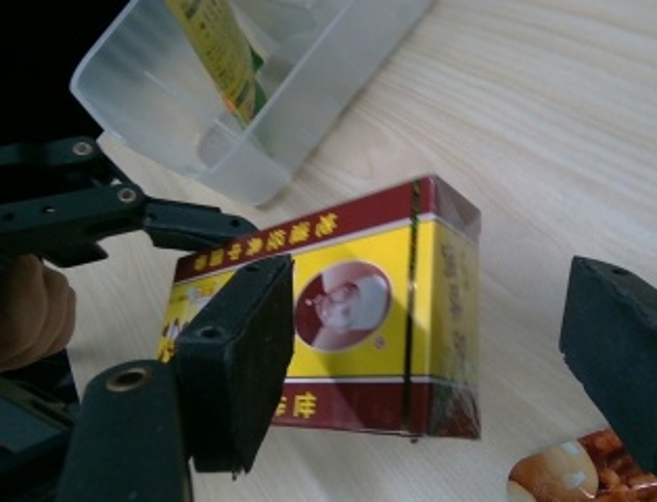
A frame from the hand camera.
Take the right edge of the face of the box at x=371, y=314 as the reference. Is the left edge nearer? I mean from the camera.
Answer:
no
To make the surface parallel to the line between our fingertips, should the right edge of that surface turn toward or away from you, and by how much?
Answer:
turn it 36° away from me
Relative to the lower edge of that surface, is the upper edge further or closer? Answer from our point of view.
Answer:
further
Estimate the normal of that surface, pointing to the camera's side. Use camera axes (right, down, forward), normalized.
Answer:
x=-0.67, y=-0.29, z=-0.69
